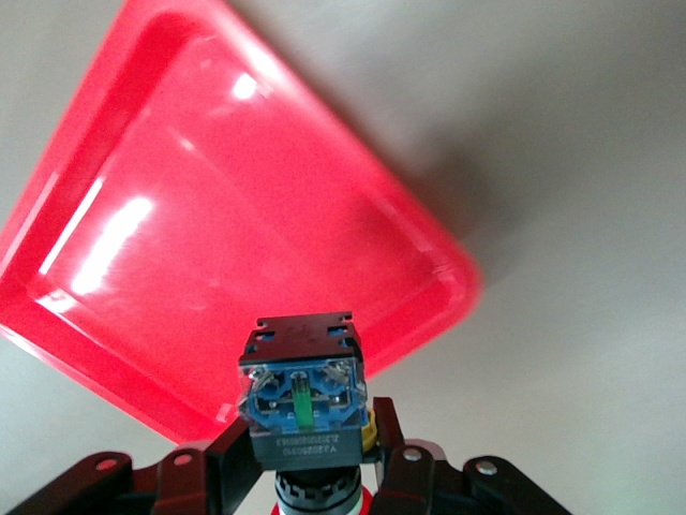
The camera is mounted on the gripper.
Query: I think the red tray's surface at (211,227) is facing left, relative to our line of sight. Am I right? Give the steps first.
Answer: Normal (right, down, forward): x=-0.14, y=0.50, z=-0.85
Result: yes
